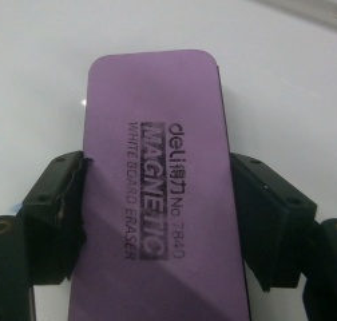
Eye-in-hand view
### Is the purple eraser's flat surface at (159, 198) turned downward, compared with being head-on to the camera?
no

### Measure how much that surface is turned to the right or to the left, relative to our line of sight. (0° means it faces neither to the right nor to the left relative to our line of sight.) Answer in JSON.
{"direction": "right", "degrees": 1}

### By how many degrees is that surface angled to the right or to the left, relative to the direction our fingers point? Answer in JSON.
{"direction": "left", "degrees": 8}

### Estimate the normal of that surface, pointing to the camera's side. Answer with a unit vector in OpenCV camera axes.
x=0.04, y=-0.34, z=-0.94

